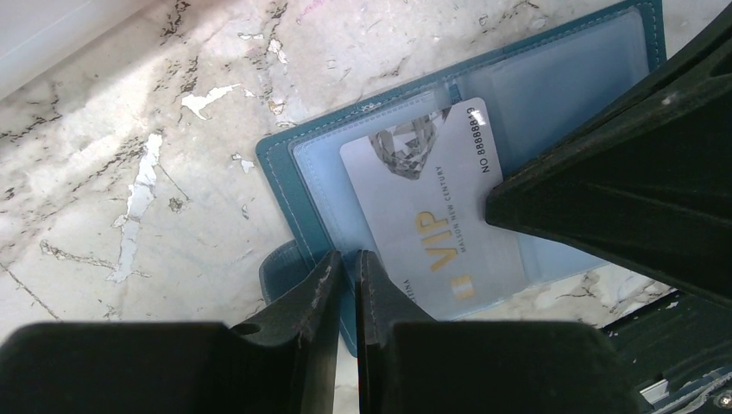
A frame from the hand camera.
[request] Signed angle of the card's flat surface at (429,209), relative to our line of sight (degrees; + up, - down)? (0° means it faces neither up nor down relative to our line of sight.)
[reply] -16
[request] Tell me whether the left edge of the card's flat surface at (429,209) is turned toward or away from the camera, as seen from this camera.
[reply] Toward
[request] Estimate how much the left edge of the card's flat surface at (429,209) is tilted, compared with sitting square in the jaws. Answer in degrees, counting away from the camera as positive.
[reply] -7
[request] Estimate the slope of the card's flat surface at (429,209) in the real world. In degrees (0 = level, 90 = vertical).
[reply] 2 deg
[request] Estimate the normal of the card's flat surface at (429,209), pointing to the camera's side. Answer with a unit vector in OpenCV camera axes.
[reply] [0.12, 0.27, -0.96]
